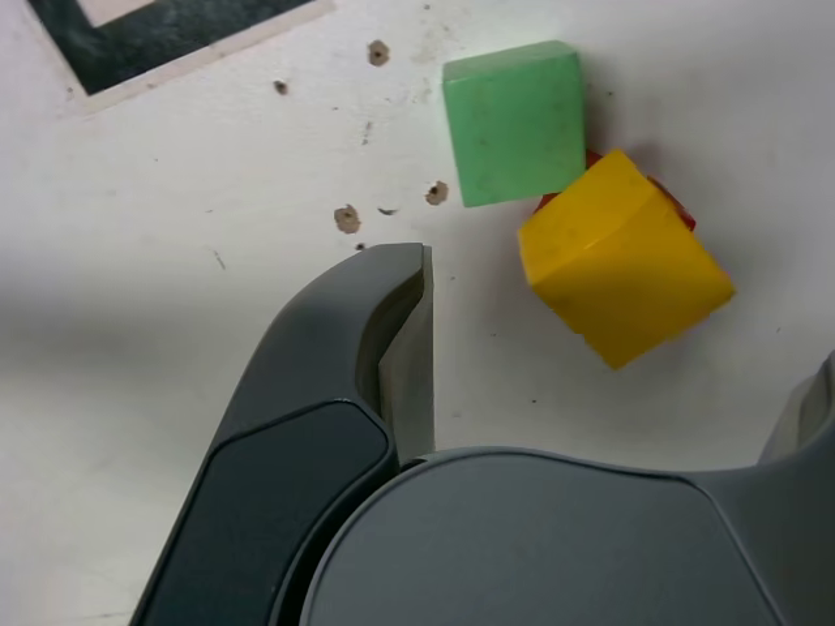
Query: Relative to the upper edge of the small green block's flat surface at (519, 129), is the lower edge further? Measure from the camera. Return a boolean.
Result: true
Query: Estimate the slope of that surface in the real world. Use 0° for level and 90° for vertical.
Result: 1°
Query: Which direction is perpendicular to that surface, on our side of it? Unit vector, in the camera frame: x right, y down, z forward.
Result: [-0.04, 0.52, -0.86]
